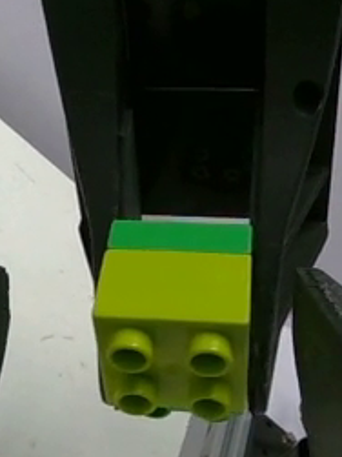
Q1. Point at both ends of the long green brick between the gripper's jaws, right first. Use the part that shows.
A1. (252, 239) and (110, 234)

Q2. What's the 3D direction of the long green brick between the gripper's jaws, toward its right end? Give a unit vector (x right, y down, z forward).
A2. x=1.00, y=0.04, z=-0.08

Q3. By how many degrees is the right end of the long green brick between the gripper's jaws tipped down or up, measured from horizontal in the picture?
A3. 2° down

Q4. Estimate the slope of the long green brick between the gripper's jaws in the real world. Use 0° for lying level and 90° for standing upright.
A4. 39°

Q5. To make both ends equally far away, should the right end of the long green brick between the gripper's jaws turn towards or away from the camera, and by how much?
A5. turn it 4° away from the camera

